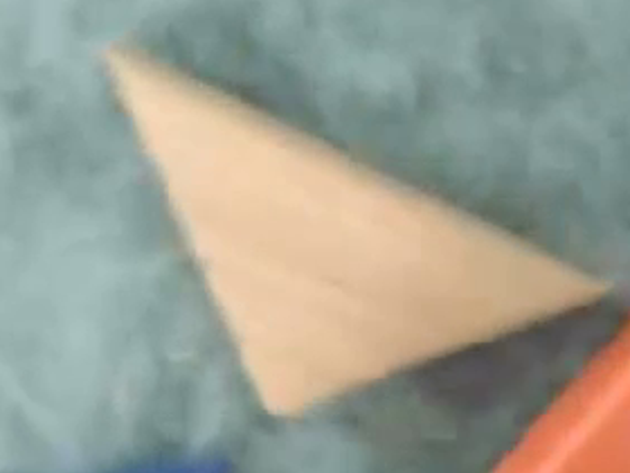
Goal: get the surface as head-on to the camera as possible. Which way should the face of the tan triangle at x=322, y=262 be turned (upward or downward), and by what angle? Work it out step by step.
Normal (right, down, forward): x=-0.13, y=0.19, z=-0.97
Result: Turn it up by 13°
